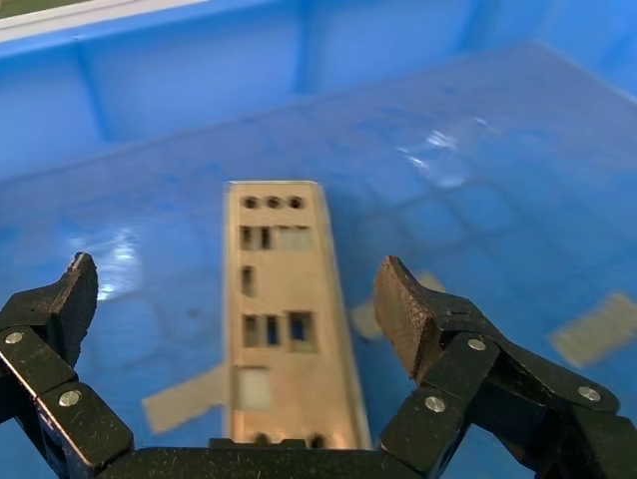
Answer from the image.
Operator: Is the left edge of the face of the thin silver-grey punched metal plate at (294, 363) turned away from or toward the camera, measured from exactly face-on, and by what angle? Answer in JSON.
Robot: {"direction": "toward", "degrees": 7}
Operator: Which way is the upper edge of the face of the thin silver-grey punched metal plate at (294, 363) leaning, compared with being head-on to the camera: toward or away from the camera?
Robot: away
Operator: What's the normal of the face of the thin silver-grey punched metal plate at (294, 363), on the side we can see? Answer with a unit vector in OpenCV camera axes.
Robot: [0.15, -0.60, -0.79]
